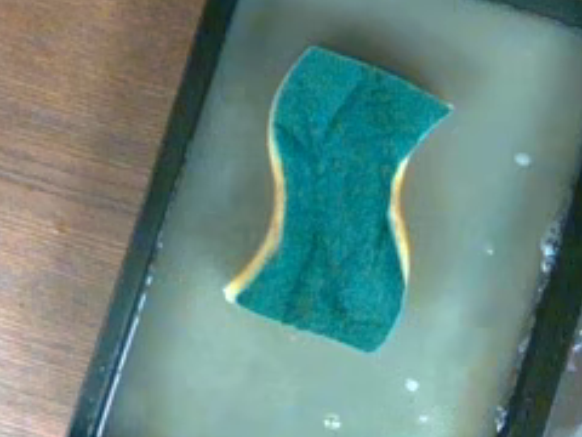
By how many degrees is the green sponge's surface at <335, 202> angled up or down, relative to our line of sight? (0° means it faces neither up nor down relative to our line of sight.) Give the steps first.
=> Normal (right, down, forward): x=-0.04, y=0.11, z=-0.99
Result: 5 deg down.
